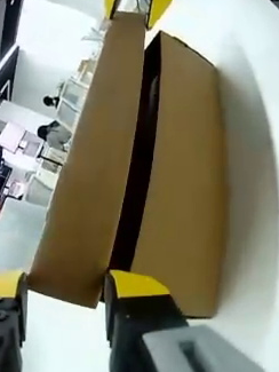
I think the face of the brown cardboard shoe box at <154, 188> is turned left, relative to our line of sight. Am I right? No
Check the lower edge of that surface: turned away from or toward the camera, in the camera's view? Toward
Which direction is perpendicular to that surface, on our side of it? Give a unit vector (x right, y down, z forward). [0.59, -0.25, -0.77]
